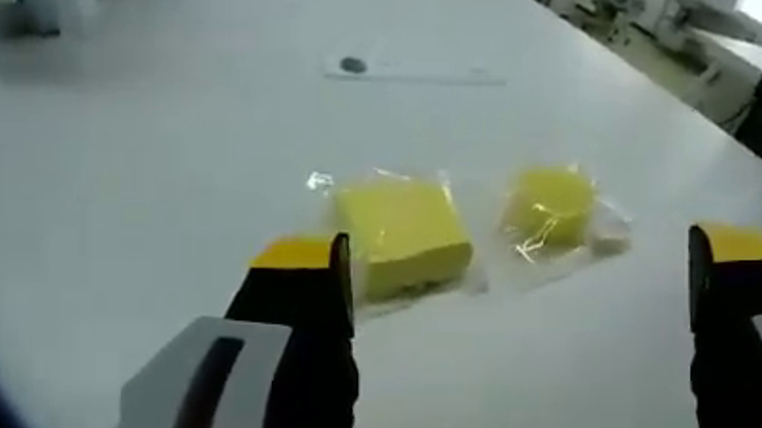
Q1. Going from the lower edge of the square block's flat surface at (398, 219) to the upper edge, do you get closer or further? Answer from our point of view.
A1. Further

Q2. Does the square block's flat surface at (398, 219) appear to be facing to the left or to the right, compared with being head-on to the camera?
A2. Right

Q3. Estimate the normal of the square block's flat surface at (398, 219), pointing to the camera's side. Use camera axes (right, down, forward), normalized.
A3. x=0.14, y=-0.66, z=-0.74

